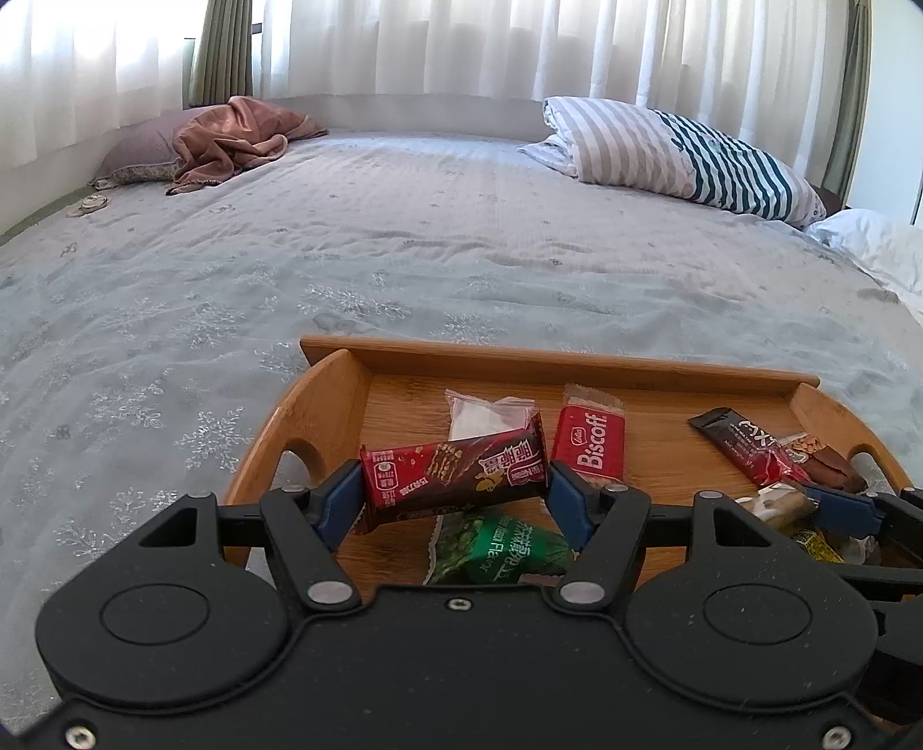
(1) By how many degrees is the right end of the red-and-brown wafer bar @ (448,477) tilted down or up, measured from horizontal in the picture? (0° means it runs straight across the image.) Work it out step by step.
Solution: Ends: right (550,456); left (346,493)
Result: 10 degrees up
